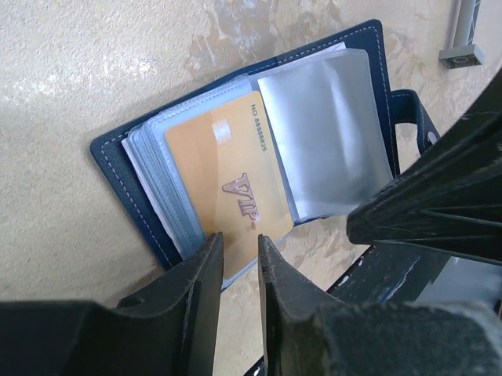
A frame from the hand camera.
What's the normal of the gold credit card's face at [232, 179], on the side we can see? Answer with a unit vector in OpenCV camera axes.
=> (0.61, 0.18, -0.77)
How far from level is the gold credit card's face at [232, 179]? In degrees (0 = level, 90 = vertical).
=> 4 deg
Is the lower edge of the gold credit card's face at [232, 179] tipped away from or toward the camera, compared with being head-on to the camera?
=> away from the camera
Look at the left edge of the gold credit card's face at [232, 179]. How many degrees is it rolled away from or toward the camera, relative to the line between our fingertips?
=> 38 deg toward the camera
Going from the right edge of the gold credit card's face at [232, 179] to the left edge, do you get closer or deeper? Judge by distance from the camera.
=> closer
